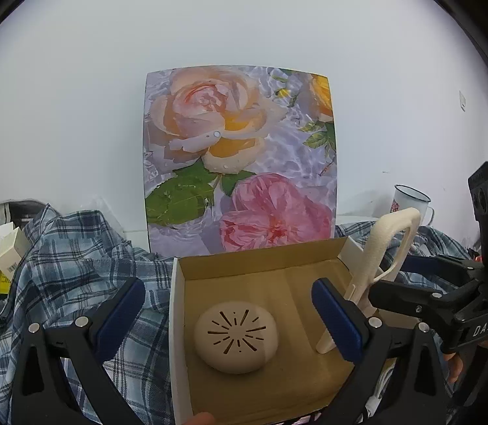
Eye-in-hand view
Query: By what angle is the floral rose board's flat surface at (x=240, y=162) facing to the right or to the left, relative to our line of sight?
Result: 6 degrees right
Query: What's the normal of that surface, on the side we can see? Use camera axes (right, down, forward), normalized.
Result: [0.12, 0.15, -0.98]
